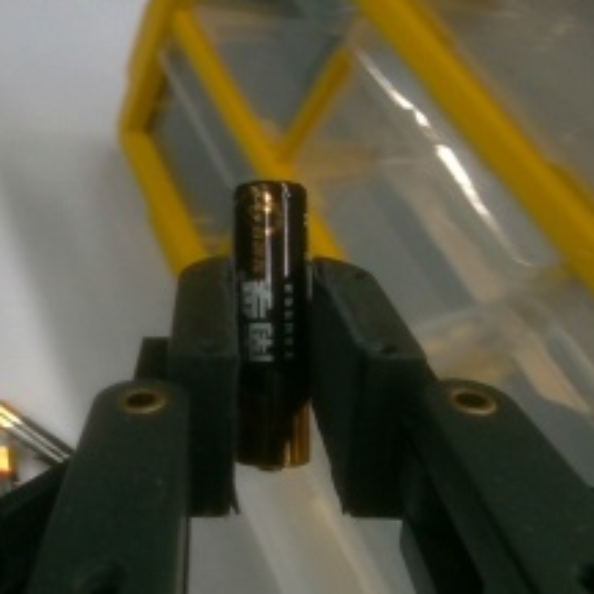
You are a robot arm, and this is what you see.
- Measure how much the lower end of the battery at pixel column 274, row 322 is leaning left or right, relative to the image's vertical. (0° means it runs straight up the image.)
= right by 2°
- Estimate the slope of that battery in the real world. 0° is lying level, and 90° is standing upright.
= 19°
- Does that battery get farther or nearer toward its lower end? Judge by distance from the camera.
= nearer
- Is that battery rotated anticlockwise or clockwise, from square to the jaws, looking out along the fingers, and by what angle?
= anticlockwise by 1°
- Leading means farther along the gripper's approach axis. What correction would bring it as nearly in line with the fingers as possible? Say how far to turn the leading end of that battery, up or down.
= turn it down by 56°
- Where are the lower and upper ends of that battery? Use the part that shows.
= column 280, row 469 and column 268, row 181
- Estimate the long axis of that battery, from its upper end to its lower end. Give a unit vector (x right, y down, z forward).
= (0.05, 0.98, -0.21)
